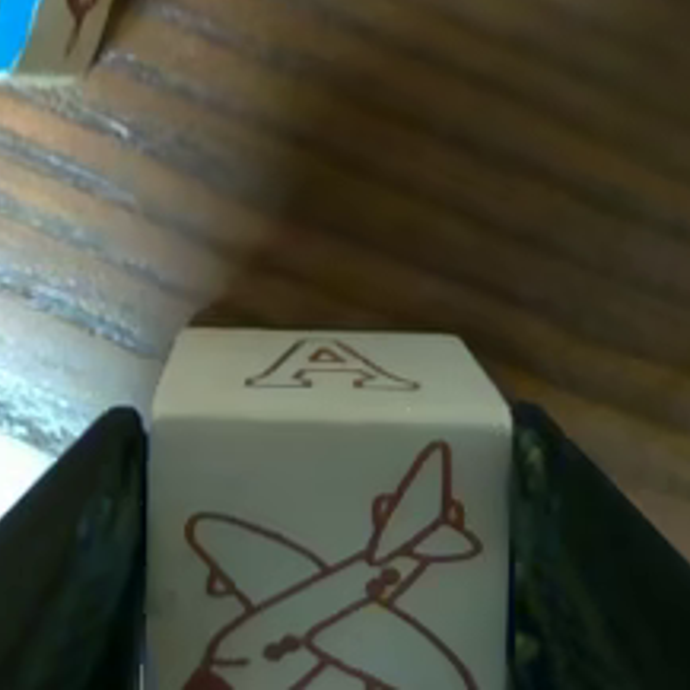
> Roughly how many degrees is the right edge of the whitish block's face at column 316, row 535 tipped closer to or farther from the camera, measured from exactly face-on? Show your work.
Normal (right, down, forward): x=0.04, y=0.21, z=-0.98
Result: 1° farther
